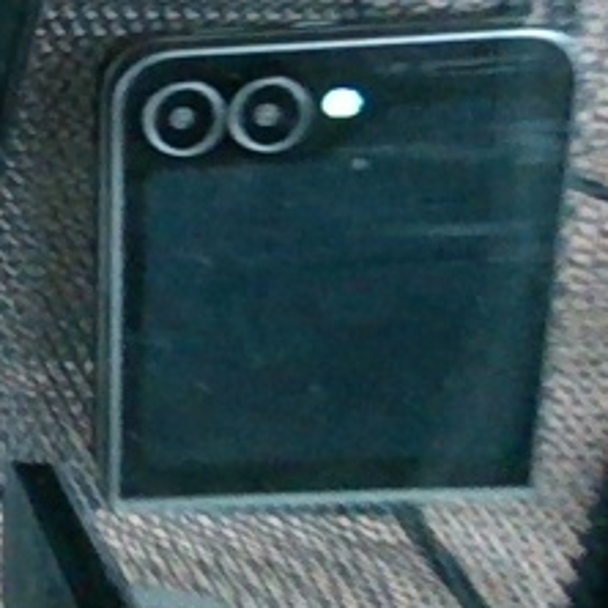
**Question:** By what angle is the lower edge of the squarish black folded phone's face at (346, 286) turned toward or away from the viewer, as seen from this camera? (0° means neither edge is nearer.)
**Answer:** 26° away from the viewer

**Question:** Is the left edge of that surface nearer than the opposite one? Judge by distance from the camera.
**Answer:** yep

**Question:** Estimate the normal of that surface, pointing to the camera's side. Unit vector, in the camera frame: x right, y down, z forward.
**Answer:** [0.37, 0.42, -0.83]

